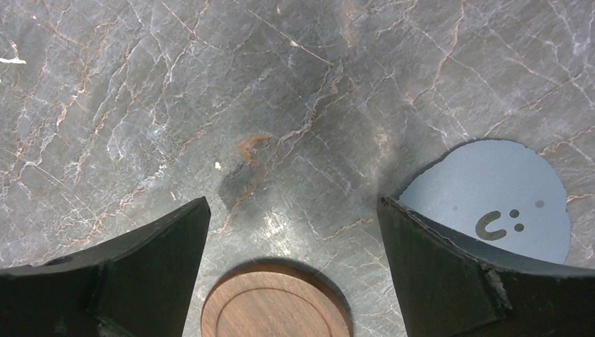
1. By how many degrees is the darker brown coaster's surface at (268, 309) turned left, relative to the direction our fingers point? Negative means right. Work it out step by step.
Normal (right, down, forward): x=-0.15, y=0.29, z=-0.95
Fingers: x=0.00, y=-0.77, z=0.63
Result: 10
